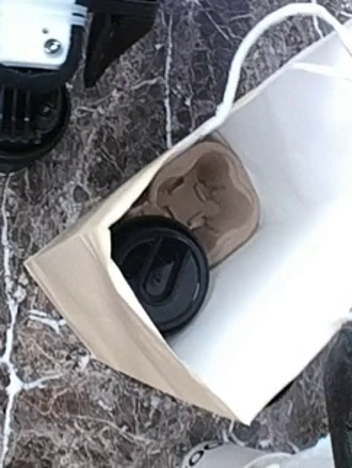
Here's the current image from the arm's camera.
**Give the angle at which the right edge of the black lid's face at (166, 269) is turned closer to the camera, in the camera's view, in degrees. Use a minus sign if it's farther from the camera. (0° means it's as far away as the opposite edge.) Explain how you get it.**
Normal (right, down, forward): (0.29, 0.08, -0.95)
Result: -16

